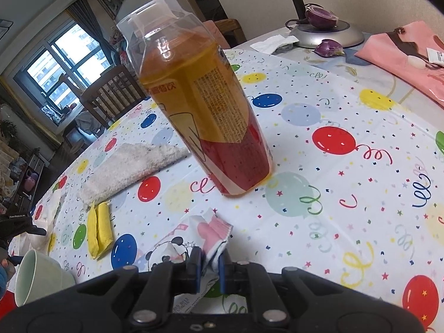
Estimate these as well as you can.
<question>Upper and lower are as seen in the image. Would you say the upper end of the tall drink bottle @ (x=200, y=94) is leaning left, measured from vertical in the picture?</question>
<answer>yep</answer>
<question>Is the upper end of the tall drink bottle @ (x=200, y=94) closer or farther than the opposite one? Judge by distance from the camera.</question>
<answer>closer</answer>
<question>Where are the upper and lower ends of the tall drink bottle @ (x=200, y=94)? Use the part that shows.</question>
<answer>(x=143, y=5) and (x=252, y=189)</answer>
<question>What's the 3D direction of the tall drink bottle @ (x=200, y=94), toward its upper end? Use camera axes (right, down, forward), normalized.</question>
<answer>x=-0.41, y=-0.70, z=-0.59</answer>
